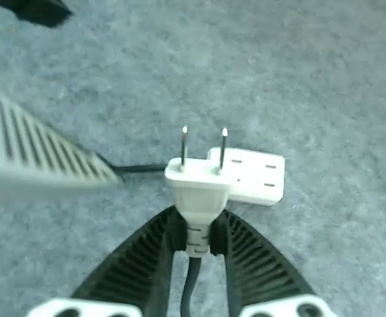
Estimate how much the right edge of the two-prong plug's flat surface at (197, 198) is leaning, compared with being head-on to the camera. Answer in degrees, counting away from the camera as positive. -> -4
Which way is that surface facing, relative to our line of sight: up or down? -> down
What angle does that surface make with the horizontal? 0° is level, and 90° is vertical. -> 61 degrees
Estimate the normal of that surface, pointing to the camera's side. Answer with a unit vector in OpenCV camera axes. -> [-0.07, 0.65, -0.76]
